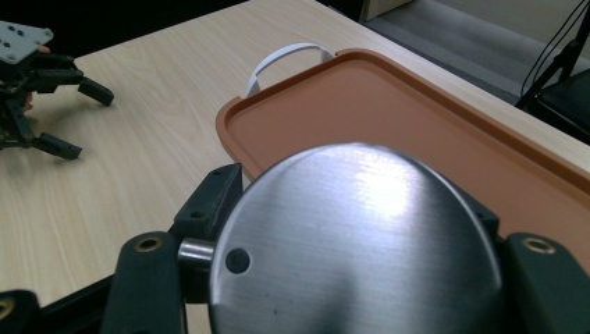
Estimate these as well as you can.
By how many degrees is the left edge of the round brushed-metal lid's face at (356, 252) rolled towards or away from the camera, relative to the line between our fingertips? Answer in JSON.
{"direction": "away", "degrees": 1}
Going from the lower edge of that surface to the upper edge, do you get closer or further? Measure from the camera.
Further
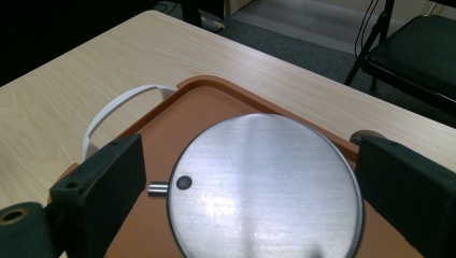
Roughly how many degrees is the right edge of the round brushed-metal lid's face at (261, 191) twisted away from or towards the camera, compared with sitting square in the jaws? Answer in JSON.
{"direction": "towards", "degrees": 5}
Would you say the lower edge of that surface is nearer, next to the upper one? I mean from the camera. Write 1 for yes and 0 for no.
1
